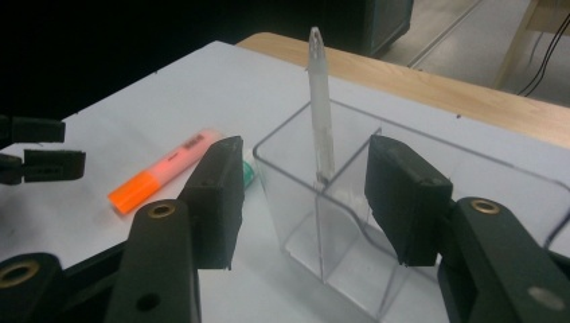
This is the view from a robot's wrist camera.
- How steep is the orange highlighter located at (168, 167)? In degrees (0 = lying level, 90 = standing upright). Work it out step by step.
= Ends: right (216, 131); left (114, 208)
Axis, left to right (right, down, forward): x=0.64, y=-0.60, z=0.48
Up: x=-0.11, y=-0.69, z=-0.71
Result: 1 degree
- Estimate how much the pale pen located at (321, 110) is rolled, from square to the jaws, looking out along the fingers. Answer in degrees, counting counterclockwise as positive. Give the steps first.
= Ends: upper (314, 27); lower (326, 187)
Axis, lower to upper (right, down, forward): x=-0.11, y=-0.96, z=-0.28
Fingers: x=-0.01, y=-0.31, z=0.95
Result: 7
